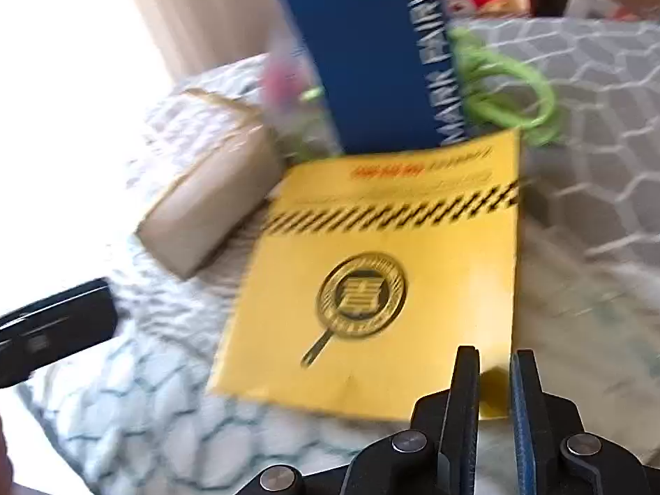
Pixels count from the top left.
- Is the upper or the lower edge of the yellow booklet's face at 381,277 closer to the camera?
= lower
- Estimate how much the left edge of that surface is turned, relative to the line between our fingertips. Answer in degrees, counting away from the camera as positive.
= 13
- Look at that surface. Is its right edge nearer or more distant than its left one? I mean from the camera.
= nearer
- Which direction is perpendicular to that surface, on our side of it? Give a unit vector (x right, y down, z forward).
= [-0.51, -0.53, -0.68]
